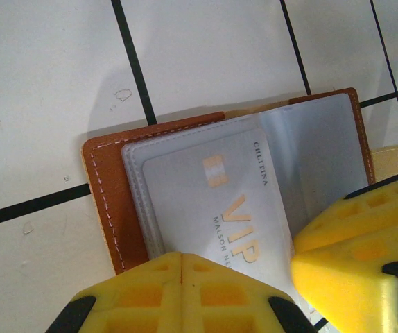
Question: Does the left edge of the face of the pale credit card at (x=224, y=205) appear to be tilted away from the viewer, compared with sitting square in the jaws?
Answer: No

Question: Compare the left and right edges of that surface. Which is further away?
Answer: Right

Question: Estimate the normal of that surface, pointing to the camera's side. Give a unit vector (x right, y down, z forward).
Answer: x=0.48, y=-0.09, z=-0.87

